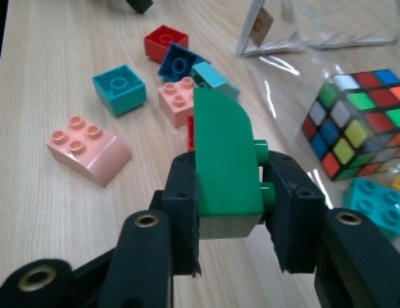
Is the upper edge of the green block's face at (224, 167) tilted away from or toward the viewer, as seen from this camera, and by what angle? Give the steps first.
Normal (right, down, forward): x=0.04, y=-0.52, z=-0.85
Result: Away by 29 degrees.
